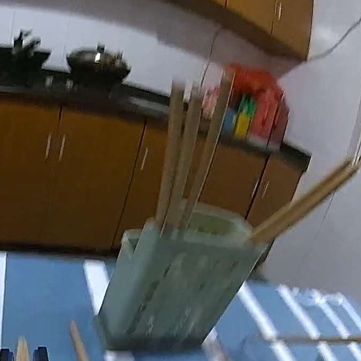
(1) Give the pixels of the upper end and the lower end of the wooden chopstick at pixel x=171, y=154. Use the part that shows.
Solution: x=179, y=82 and x=158, y=226
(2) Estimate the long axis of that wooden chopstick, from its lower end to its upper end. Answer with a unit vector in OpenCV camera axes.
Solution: [0.17, -0.73, -0.66]
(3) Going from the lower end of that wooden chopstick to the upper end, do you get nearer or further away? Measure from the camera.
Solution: nearer
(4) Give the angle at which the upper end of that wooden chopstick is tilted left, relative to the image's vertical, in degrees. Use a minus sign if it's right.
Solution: -8
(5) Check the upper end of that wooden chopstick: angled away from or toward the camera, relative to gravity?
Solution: toward
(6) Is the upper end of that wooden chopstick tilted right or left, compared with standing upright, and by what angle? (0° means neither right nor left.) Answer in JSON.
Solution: {"direction": "left", "degrees": 7}
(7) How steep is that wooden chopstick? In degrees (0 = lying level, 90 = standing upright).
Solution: 61°
